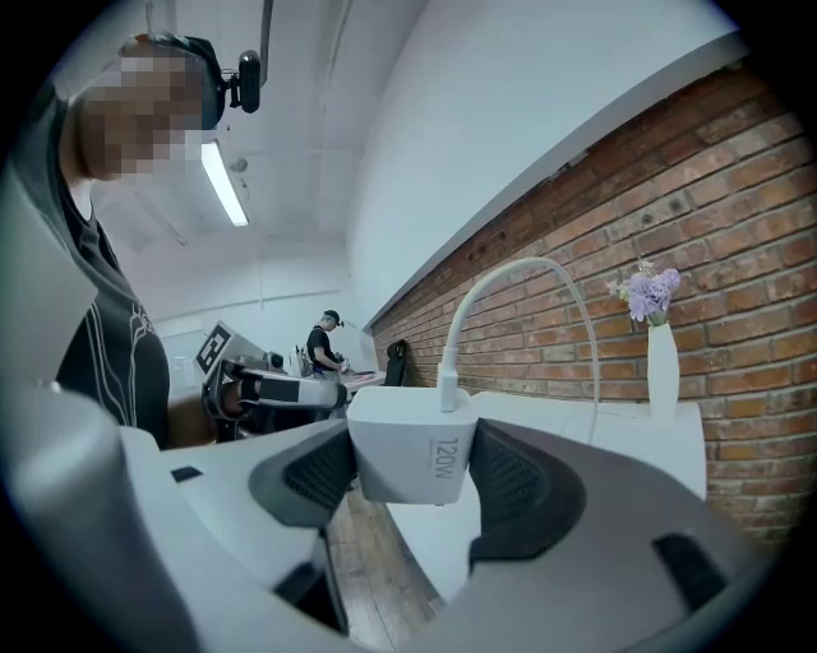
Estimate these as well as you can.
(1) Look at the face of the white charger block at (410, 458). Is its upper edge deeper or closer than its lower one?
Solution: Closer
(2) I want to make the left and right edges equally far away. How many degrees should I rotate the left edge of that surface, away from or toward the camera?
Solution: Turn it 2 deg toward the camera
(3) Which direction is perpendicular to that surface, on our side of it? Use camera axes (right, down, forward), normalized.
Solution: (-0.03, 0.21, -0.98)
